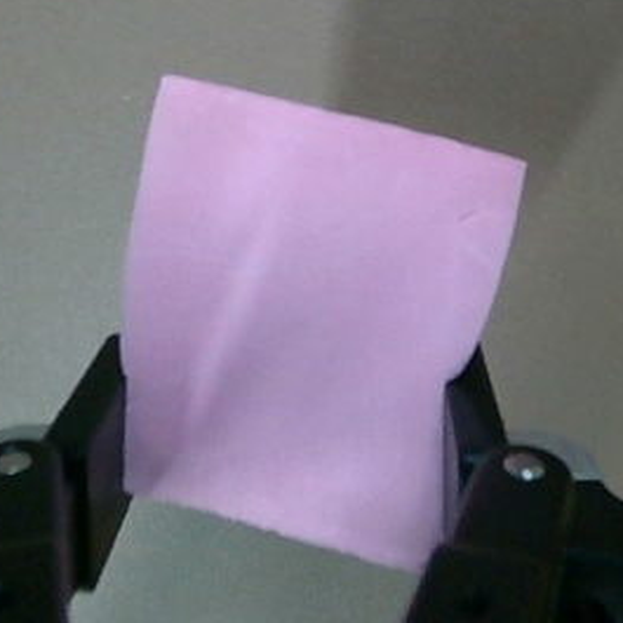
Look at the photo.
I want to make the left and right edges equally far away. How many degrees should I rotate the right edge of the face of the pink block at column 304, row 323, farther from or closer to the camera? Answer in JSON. {"turn": "farther", "degrees": 5}
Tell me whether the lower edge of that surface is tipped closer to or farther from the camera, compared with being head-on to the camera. Farther
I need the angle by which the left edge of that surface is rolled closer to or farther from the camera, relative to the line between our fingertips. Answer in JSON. {"direction": "farther", "degrees": 2}
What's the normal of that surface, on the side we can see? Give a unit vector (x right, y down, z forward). x=-0.08, y=0.19, z=-0.98
